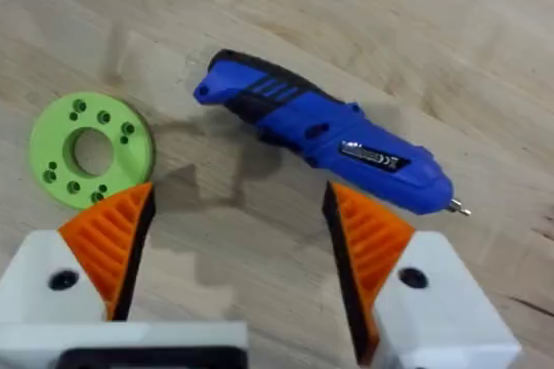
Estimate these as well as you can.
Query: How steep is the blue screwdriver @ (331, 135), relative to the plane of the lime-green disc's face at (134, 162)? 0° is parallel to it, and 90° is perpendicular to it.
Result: 2 deg
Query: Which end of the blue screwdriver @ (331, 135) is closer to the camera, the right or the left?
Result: Left
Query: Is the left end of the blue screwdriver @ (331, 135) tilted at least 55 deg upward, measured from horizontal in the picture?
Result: No
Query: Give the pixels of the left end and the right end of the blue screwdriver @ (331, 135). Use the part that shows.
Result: (208, 64) and (469, 215)
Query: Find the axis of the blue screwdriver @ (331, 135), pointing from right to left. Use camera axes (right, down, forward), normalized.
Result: (-0.86, -0.50, -0.14)
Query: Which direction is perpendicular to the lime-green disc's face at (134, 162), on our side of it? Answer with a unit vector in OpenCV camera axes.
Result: (0.12, 0.12, -0.99)
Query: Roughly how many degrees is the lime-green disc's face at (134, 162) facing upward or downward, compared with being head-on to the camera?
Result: Down by 4 deg
